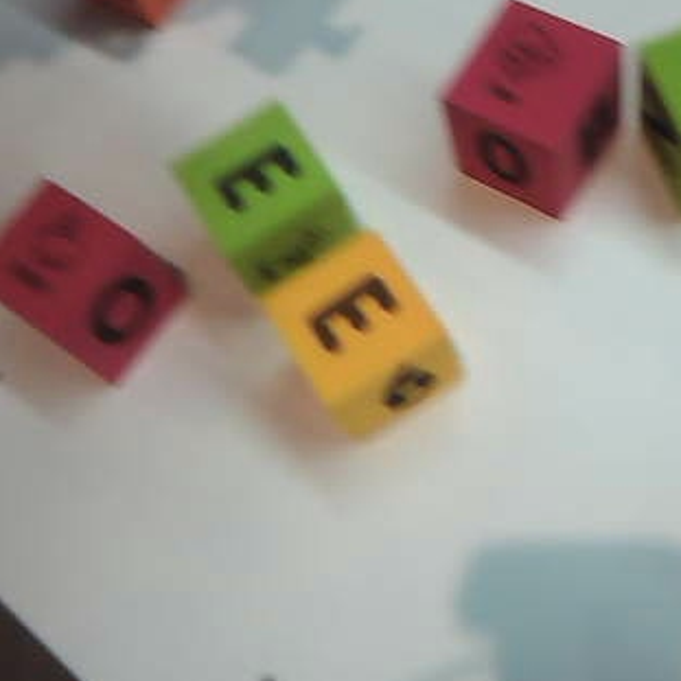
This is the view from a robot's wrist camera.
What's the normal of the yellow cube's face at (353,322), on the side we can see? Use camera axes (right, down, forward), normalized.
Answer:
[-0.22, -0.36, -0.91]
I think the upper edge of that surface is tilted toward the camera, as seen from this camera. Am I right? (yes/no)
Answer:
no
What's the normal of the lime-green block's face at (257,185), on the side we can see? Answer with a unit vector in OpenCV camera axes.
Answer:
[-0.23, -0.36, -0.90]
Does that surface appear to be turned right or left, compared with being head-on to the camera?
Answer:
left
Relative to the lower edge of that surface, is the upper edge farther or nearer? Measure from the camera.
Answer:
farther
